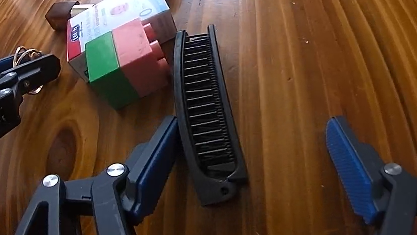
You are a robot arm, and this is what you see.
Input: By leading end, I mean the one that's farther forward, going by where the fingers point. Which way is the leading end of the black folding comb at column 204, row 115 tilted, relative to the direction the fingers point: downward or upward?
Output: up
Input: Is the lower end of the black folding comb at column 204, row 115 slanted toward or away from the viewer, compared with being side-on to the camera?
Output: toward
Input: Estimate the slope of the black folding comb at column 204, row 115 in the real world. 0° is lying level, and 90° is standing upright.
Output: 4°
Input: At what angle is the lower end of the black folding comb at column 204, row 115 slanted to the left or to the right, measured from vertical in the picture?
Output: right by 10°
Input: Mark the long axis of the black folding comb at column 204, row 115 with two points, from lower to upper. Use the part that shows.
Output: column 223, row 202 and column 191, row 26
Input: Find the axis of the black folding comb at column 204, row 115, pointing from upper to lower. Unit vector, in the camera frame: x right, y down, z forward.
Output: (0.16, 0.92, -0.36)
